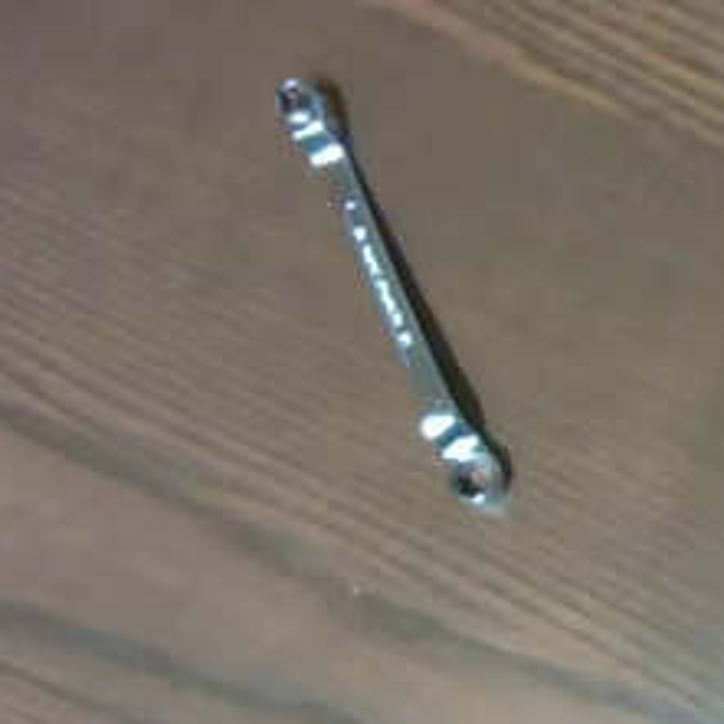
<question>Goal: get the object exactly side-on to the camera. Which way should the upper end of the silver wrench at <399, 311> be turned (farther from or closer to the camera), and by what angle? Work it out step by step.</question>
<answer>Ends: upper <297, 78>; lower <487, 512>
Axis, lower to upper (right, down, forward): (-0.30, -0.83, 0.47)
Result: Turn it 31° closer to the camera.</answer>
